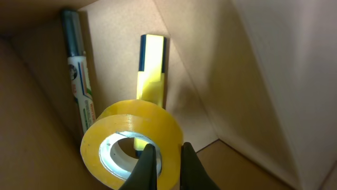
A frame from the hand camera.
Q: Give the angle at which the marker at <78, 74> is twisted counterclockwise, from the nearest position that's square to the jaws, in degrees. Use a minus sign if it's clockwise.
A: 8
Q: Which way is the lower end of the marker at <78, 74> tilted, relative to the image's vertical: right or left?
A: right
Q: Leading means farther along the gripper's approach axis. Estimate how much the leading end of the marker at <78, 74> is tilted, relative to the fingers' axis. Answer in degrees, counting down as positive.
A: -73
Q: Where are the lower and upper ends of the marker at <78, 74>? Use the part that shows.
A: <89, 131> and <67, 9>
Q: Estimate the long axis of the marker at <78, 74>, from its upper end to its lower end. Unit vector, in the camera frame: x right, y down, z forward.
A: [0.12, 0.98, 0.13]
